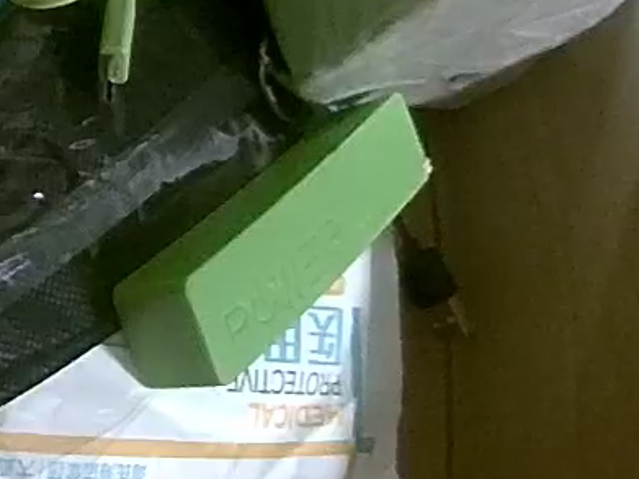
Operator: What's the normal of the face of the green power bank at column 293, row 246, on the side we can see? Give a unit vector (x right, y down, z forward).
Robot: (0.75, -0.12, -0.64)
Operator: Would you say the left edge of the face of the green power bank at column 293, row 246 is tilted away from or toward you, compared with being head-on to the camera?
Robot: Toward
